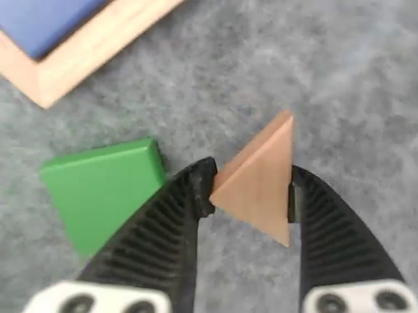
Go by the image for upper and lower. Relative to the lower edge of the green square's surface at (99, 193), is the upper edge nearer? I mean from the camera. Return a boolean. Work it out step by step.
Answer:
Normal (right, down, forward): x=0.00, y=0.47, z=-0.88
Result: true
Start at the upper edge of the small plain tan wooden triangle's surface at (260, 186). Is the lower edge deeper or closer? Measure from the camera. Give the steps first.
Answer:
Normal (right, down, forward): x=0.11, y=0.46, z=-0.88
Result: deeper
